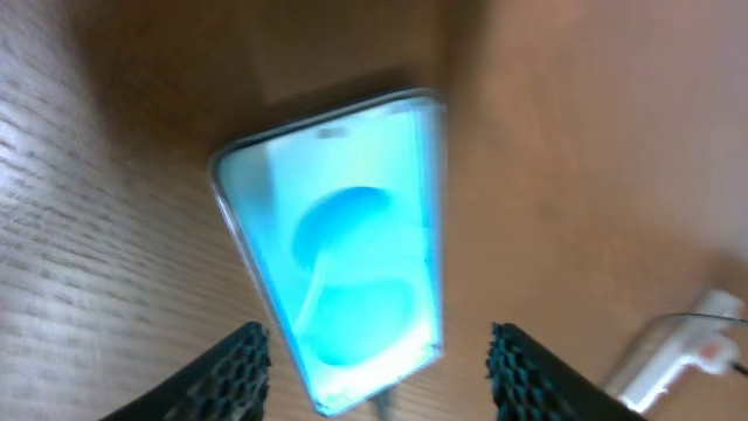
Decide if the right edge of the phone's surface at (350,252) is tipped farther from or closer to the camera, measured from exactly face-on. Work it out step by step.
Normal (right, down, forward): x=0.45, y=0.47, z=-0.76
Result: farther from the camera

